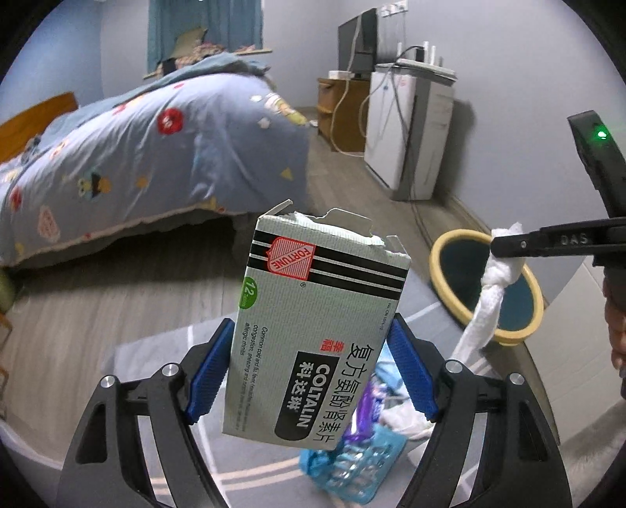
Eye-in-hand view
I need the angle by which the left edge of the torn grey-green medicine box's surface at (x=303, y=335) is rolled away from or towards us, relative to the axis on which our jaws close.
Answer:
towards by 6 degrees
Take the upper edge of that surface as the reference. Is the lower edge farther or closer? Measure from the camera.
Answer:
farther
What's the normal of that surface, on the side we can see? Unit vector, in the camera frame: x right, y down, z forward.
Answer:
x=0.12, y=0.14, z=-0.98
